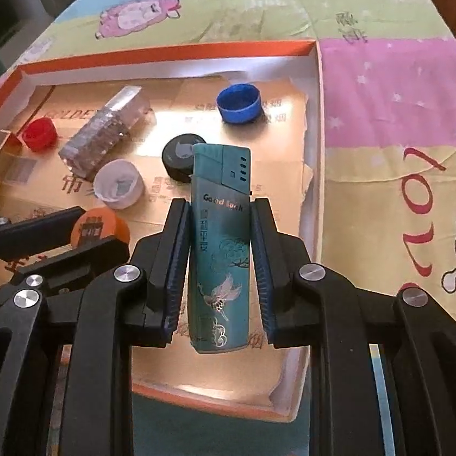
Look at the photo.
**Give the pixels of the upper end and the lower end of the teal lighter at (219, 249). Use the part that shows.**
(221, 144) and (217, 353)

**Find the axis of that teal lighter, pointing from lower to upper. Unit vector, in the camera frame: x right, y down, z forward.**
[0.01, -1.00, 0.09]

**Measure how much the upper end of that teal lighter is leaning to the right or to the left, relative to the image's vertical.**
1° to the right

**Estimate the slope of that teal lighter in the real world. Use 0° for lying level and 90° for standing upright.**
21°

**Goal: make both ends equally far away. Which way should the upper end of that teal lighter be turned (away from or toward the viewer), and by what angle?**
Turn it 2° toward the viewer

